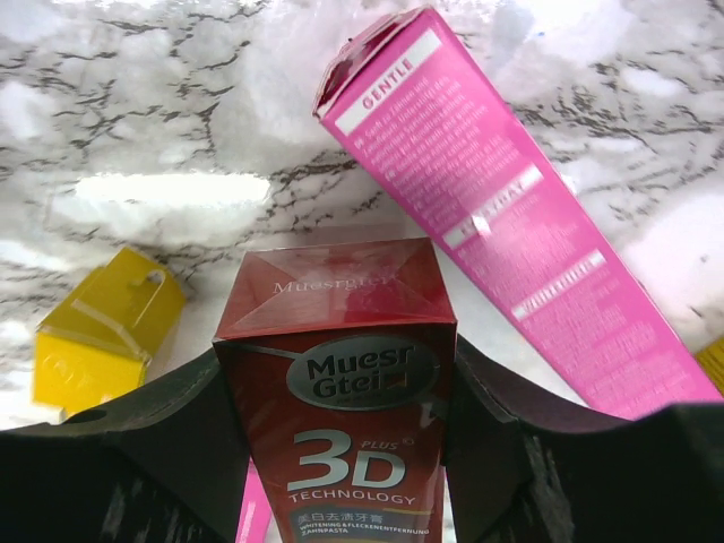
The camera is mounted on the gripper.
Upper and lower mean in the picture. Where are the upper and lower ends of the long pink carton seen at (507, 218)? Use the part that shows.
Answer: (355, 35) and (675, 424)
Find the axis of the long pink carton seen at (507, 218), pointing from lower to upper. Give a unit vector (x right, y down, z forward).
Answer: [-0.68, -0.64, -0.36]
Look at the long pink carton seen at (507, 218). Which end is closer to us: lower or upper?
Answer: the upper end
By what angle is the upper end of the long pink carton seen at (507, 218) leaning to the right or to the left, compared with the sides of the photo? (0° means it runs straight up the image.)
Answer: 39° to the left
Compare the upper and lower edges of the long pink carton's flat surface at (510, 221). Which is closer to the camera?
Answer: the upper edge
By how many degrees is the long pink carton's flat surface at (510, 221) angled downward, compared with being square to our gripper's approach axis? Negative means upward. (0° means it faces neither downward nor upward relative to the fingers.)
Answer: -21
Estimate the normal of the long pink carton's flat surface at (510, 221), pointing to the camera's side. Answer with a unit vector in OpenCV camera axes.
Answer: [0.02, 0.48, -0.88]
